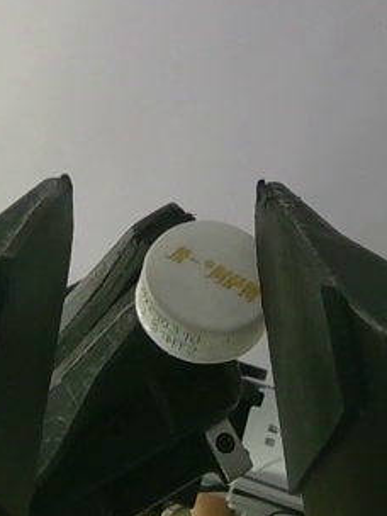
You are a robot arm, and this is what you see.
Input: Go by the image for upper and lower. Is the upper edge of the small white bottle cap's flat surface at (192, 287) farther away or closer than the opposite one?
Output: Farther away
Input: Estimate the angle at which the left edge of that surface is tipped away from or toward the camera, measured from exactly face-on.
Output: 0 degrees
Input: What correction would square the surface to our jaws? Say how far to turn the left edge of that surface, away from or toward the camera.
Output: Turn it 1 degree toward the camera
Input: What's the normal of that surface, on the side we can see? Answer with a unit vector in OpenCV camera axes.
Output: [0.01, -0.52, -0.86]
